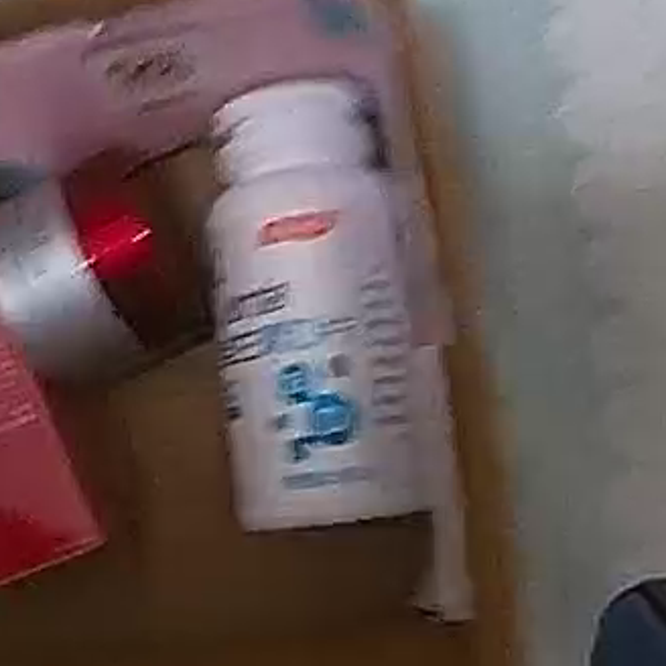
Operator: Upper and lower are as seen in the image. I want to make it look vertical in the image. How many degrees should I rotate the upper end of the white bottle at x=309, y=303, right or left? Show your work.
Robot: Ends: upper x=285, y=81; lower x=326, y=525
Result: turn it right by 5 degrees
